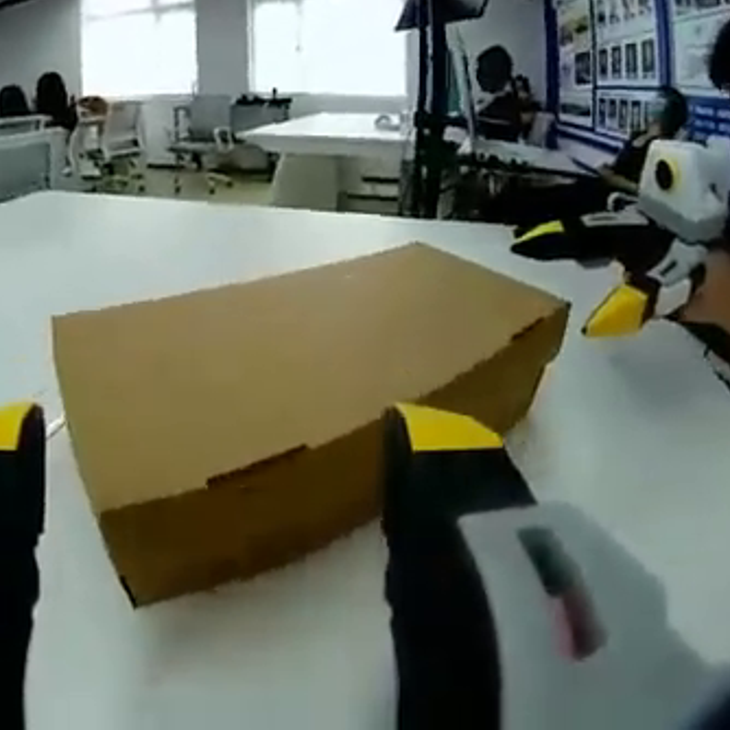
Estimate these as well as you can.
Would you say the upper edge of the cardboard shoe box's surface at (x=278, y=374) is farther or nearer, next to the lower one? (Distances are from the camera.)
farther
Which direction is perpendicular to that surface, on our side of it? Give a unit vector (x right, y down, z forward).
[0.10, -0.83, -0.55]
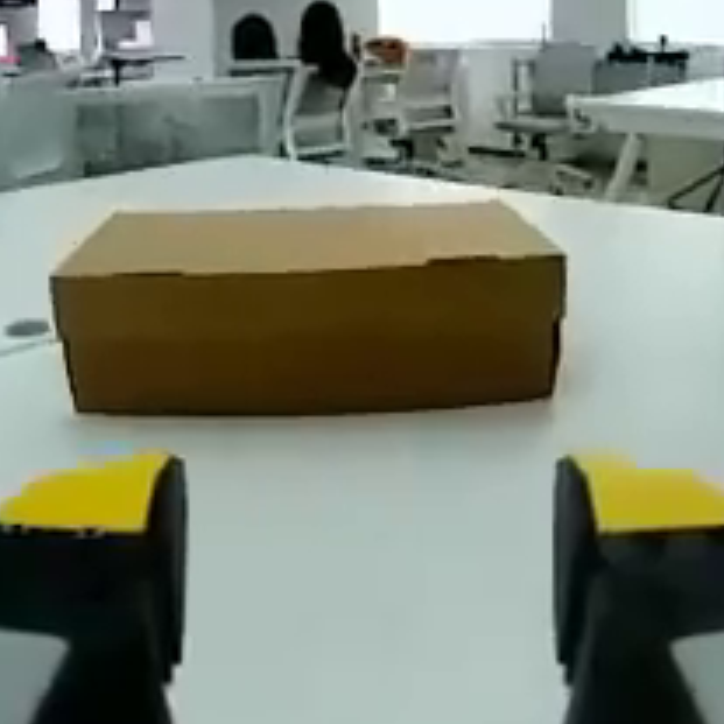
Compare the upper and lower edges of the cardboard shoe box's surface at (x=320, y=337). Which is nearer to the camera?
the upper edge
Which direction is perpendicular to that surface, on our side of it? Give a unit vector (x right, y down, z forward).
[0.07, 0.47, -0.88]
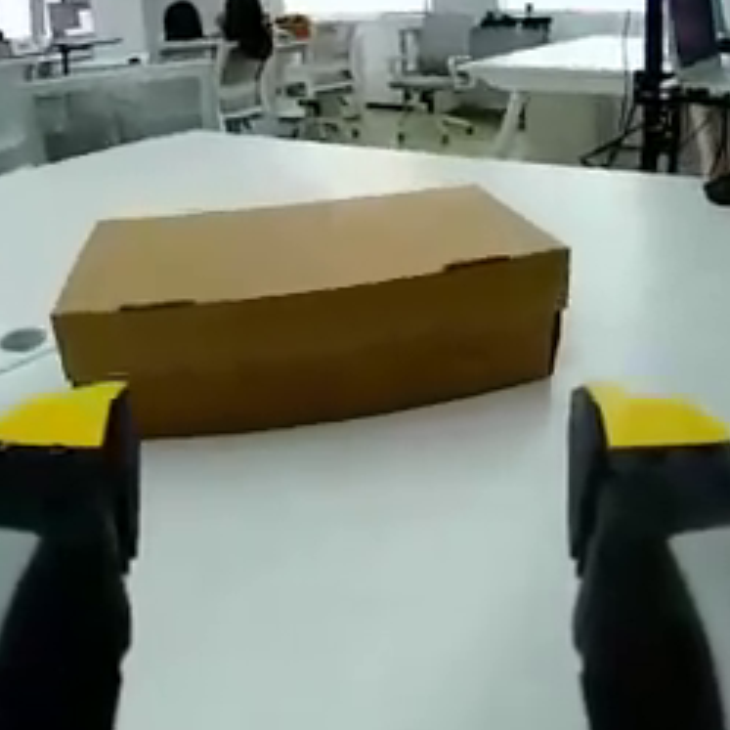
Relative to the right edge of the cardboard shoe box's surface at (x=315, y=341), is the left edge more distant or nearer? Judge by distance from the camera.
nearer
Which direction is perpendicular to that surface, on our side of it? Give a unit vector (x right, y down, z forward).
[0.22, 0.57, -0.79]
